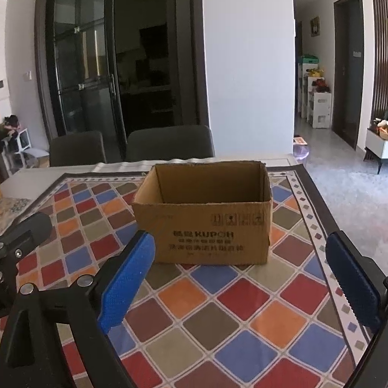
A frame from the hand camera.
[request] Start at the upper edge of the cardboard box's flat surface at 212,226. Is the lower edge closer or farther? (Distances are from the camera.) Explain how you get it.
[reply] Normal (right, down, forward): (-0.18, 0.56, -0.81)
Result: Farther.
